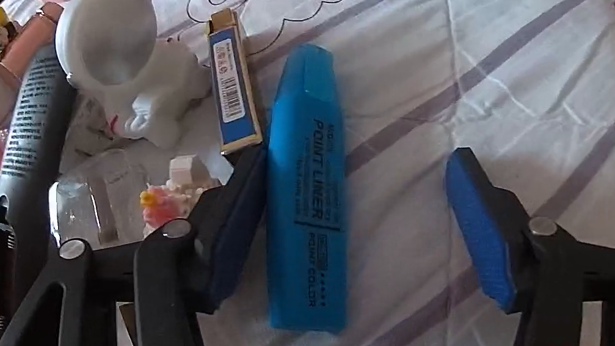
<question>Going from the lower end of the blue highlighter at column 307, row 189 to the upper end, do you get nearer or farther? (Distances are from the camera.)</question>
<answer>farther</answer>
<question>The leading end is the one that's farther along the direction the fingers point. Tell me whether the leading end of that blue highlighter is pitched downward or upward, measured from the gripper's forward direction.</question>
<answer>up</answer>
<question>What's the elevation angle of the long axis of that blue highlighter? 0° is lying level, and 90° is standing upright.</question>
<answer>8°</answer>
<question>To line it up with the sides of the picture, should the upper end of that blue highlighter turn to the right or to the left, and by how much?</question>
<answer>0°</answer>
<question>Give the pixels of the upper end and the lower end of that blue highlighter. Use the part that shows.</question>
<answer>column 309, row 44 and column 310, row 332</answer>
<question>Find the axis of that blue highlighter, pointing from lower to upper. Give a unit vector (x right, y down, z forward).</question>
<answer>(0.01, -0.94, 0.34)</answer>
